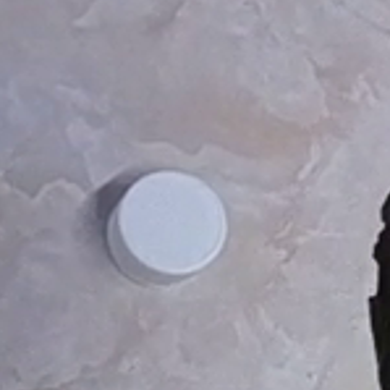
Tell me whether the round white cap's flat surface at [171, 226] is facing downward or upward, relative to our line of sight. upward
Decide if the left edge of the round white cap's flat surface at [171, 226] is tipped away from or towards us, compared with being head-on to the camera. towards us
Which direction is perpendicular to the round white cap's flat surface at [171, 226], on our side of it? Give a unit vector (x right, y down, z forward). (0.28, -0.34, -0.90)
